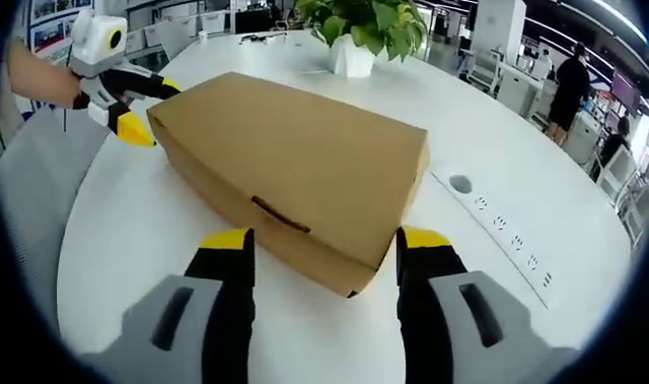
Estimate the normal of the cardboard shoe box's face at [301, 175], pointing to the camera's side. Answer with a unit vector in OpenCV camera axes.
x=0.05, y=-0.65, z=-0.76
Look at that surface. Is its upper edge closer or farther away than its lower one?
farther away
